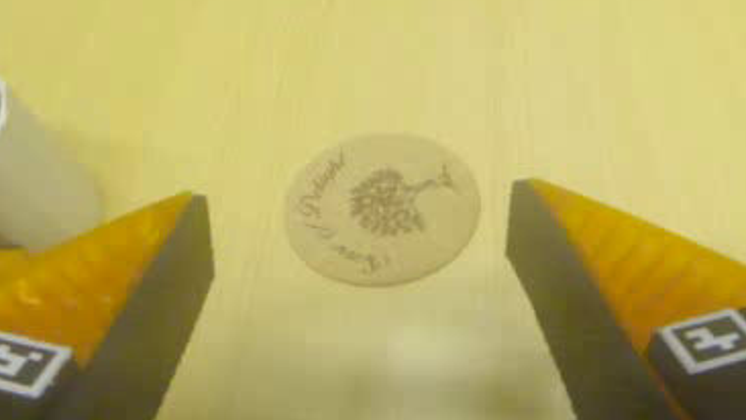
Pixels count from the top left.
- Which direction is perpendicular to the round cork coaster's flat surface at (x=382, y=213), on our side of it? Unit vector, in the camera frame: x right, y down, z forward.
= (-0.13, -0.37, -0.92)
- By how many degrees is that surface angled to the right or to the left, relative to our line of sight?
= 7° left
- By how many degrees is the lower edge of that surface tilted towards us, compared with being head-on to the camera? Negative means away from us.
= 21
